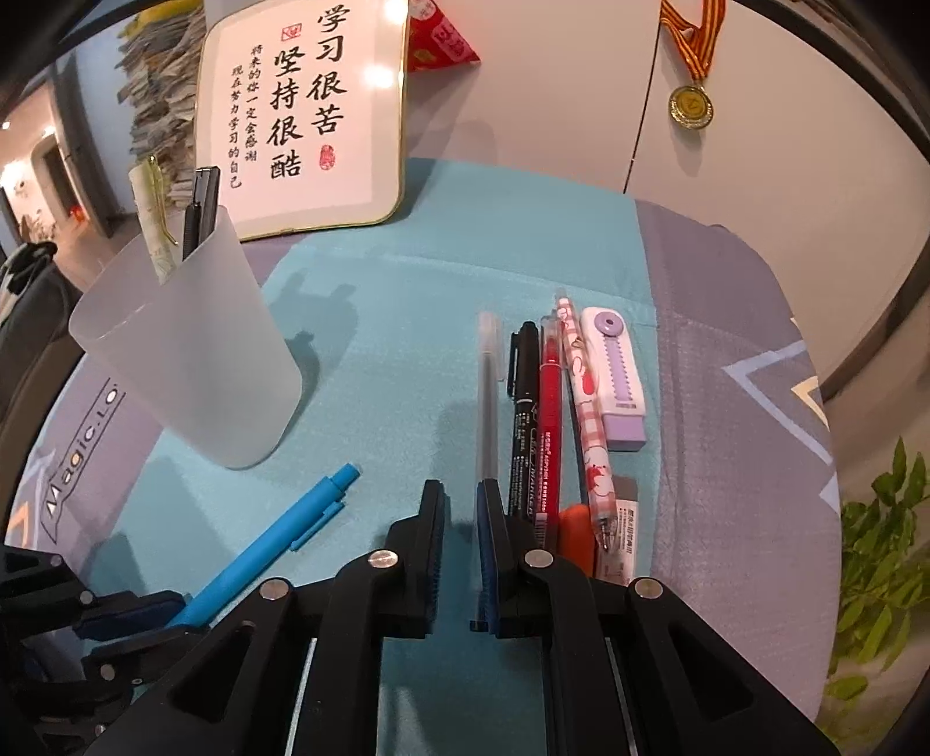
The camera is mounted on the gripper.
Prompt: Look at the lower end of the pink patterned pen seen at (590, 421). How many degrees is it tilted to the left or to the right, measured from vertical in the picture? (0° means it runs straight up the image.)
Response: Right by 10°

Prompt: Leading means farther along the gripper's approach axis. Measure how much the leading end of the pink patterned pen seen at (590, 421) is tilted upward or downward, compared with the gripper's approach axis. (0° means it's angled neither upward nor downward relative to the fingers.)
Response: Up by 41°

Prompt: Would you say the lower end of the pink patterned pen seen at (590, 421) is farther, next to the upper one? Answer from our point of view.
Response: No

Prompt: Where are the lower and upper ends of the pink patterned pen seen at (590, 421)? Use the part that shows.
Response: (607, 551) and (561, 292)

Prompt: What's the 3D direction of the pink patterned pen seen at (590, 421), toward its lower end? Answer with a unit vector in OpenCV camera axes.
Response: x=-0.02, y=0.80, z=-0.60

